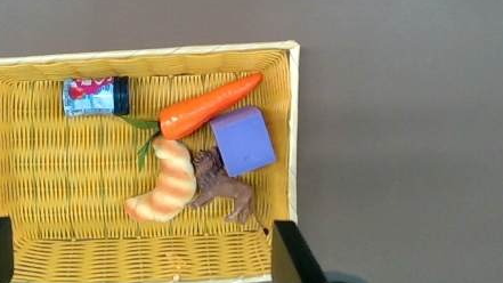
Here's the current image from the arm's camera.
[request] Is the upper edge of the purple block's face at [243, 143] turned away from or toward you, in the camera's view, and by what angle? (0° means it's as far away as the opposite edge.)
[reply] 11 degrees toward.
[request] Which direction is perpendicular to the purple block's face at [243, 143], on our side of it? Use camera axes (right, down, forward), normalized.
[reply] [0.09, 0.19, -0.98]
